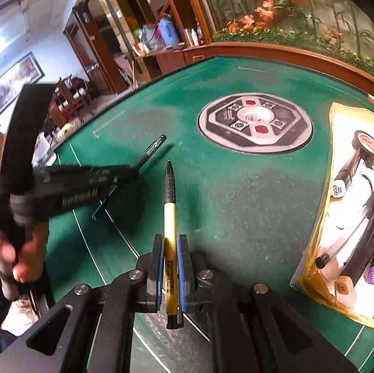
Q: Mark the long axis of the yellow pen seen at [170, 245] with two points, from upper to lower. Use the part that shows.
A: [168, 160] and [173, 329]
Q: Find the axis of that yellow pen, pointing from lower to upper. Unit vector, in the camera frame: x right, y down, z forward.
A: x=-0.08, y=-0.82, z=0.57
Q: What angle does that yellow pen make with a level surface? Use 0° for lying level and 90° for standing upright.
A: 5°
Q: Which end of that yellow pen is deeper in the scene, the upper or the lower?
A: upper
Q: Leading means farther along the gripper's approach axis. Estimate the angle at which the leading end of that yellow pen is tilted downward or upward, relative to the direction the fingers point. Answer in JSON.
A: {"direction": "up", "degrees": 43}
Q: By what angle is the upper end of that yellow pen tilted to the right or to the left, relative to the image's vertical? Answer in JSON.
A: {"direction": "left", "degrees": 2}
